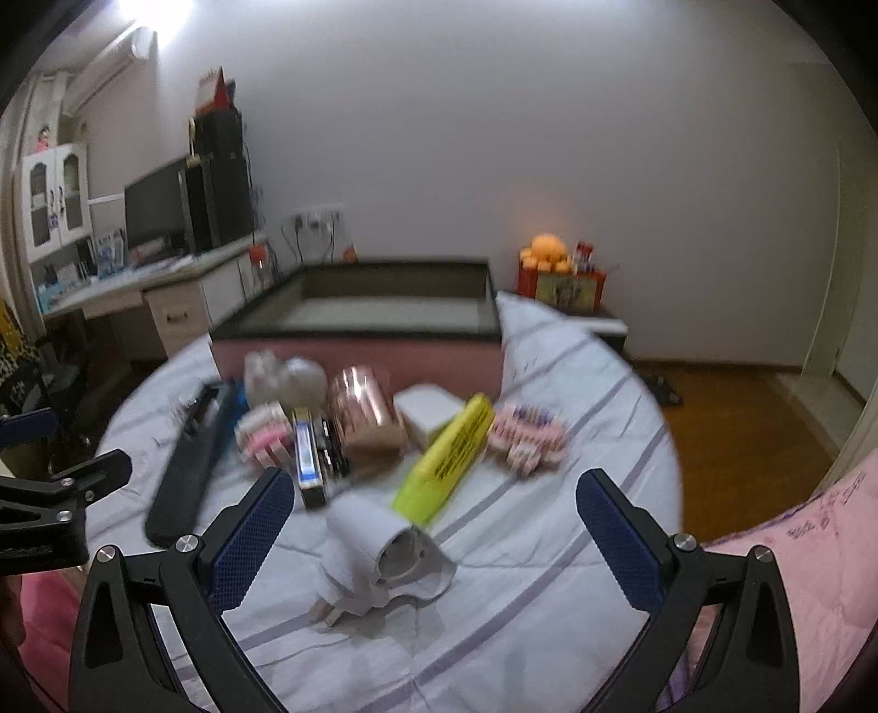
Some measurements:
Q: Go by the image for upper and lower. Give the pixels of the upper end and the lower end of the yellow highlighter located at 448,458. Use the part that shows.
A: 490,399 and 404,517
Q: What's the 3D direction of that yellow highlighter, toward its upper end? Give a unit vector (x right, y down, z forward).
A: [0.52, -0.52, 0.68]
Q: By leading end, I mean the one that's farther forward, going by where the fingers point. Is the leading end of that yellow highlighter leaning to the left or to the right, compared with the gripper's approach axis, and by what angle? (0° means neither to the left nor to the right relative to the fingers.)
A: 35 degrees right
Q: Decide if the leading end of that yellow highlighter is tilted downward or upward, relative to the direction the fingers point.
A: Up
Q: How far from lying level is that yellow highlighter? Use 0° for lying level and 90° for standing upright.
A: 7 degrees
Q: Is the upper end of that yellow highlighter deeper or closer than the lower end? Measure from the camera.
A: Deeper
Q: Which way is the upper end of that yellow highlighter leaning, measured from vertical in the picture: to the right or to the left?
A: Right
